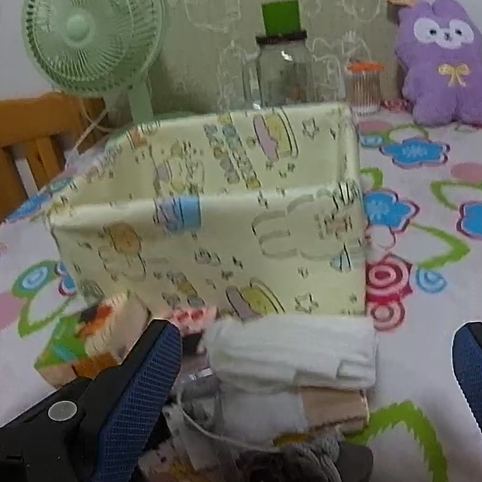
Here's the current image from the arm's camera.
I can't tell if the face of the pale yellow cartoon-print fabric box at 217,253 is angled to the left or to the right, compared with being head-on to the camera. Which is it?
to the left
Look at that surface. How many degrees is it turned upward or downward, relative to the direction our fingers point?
downward by 18°
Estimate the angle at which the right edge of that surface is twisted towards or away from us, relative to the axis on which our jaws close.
towards us by 1°
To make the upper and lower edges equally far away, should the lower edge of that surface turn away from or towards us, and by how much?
turn it towards us by 39°
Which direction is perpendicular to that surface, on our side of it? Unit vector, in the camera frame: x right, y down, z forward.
(-0.17, 0.59, -0.79)
